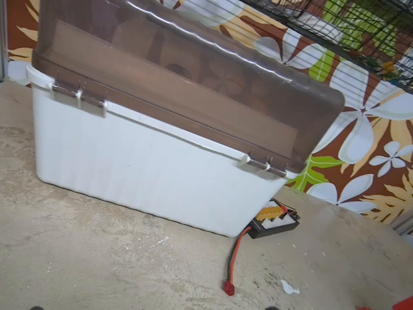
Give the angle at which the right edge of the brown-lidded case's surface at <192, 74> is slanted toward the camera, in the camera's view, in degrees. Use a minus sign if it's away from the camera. -8
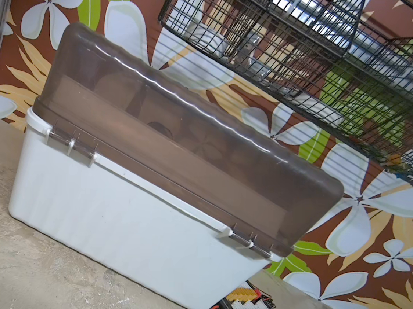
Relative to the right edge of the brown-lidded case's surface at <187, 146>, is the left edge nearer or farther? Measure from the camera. nearer
